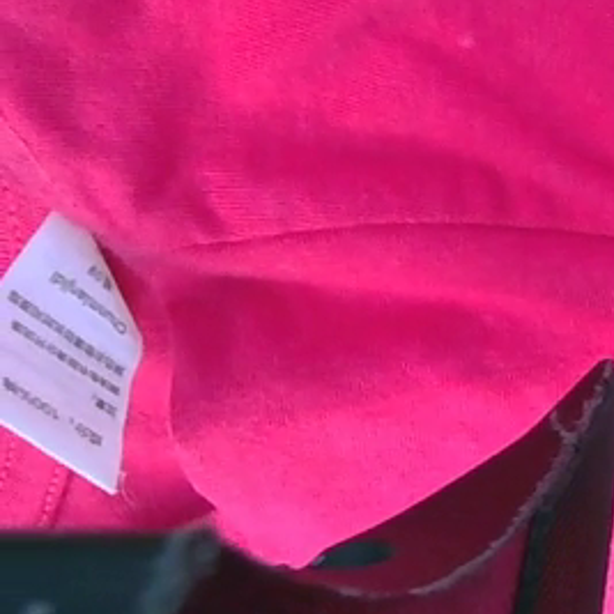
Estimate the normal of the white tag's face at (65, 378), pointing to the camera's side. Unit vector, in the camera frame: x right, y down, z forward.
[0.79, -0.35, -0.50]
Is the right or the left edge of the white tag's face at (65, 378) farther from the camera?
the right edge
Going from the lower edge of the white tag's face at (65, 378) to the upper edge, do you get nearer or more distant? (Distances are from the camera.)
more distant
